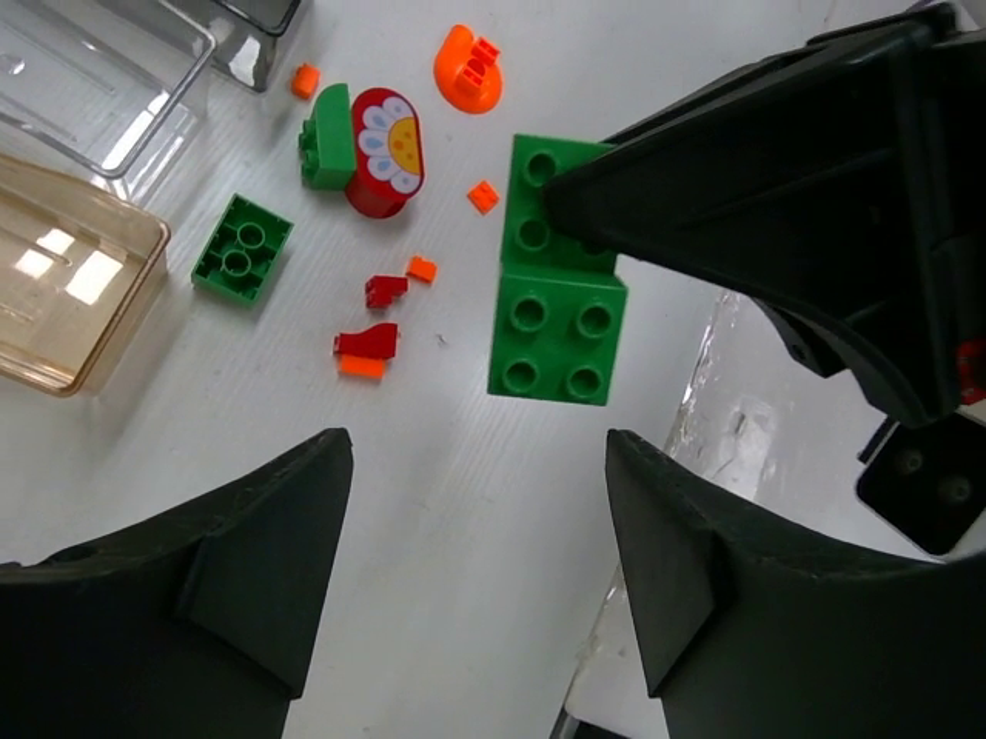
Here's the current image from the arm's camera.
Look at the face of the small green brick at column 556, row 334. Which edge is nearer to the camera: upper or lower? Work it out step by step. Normal (right, down, forward): x=0.01, y=0.30, z=-0.95
Result: The upper edge.
